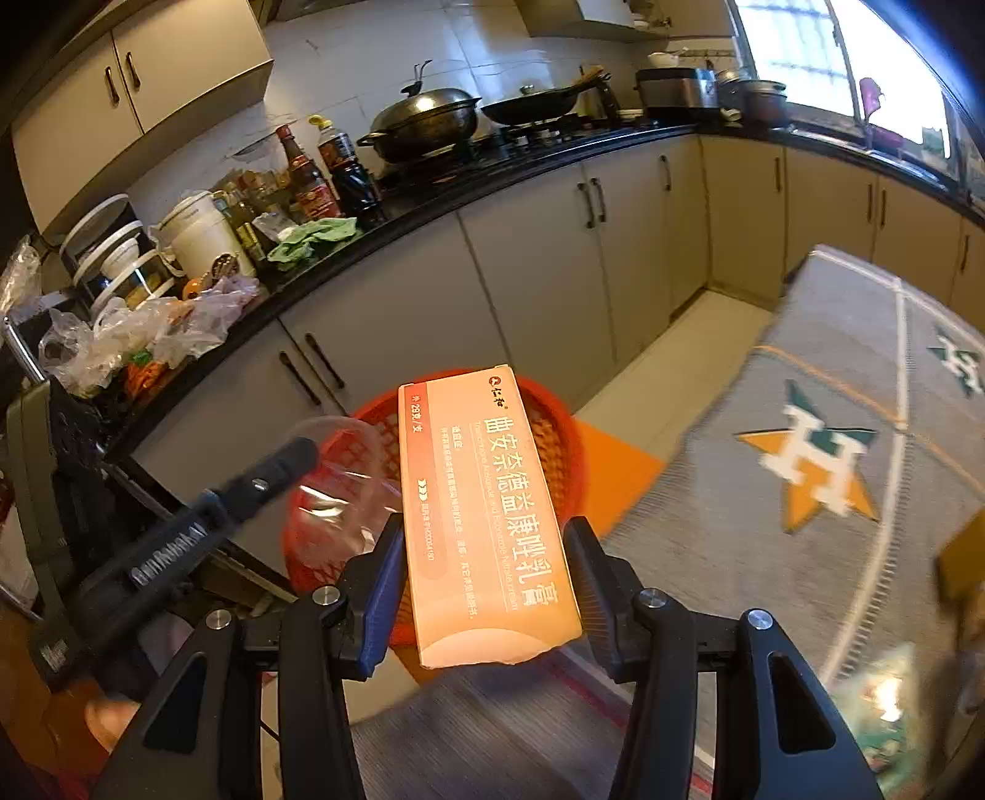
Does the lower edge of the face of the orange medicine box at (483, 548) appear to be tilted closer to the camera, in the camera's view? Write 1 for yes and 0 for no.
1
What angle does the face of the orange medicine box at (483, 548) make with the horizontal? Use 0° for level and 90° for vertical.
18 deg
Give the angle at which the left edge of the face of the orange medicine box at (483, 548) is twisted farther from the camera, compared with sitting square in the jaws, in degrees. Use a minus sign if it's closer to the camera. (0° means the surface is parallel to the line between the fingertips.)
1
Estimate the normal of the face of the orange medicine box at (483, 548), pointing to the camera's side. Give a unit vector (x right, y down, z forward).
[0.01, -0.62, -0.78]
